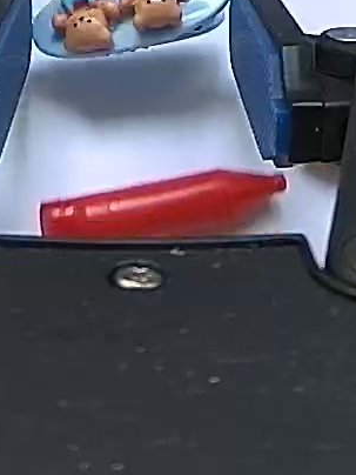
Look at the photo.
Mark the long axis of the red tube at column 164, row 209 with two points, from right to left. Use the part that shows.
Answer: column 287, row 189 and column 40, row 223
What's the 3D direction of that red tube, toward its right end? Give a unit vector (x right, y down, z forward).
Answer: x=0.96, y=-0.15, z=0.24
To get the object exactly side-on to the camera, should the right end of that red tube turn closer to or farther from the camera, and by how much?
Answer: turn it 14° closer to the camera
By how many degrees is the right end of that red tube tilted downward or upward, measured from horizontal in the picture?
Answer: 8° up
